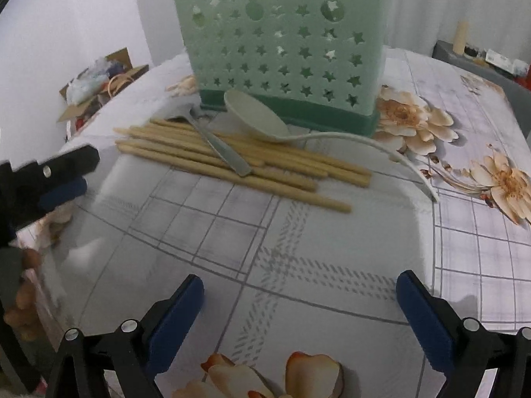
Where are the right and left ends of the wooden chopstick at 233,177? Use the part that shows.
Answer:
351,210 and 117,147
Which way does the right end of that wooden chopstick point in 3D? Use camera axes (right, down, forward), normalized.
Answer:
(0.89, 0.26, -0.38)
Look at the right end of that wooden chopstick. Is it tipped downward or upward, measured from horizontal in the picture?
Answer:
down
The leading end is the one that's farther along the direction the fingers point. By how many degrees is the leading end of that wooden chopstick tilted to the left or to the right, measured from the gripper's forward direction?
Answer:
71° left
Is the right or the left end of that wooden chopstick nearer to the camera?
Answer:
right
